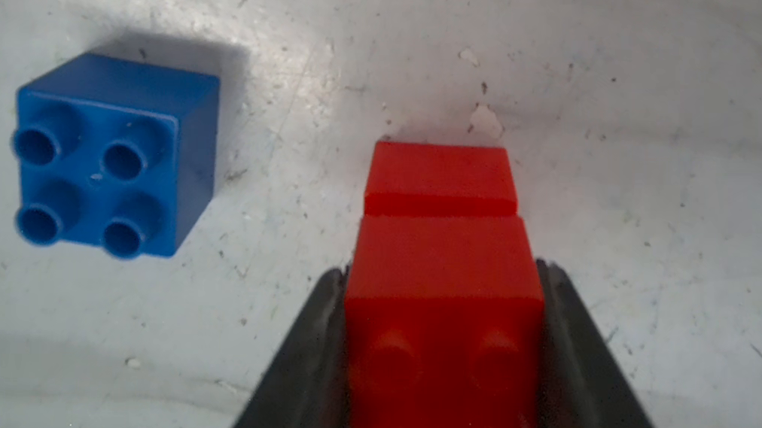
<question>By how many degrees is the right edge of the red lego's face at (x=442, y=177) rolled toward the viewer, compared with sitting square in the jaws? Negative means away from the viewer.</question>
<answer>-3</answer>
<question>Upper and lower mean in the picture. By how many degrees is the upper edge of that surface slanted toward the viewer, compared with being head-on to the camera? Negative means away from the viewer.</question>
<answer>-59</answer>
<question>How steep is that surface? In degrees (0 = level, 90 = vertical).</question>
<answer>89°</answer>
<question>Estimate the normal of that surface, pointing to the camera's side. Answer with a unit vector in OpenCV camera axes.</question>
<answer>(0.00, -0.82, -0.57)</answer>
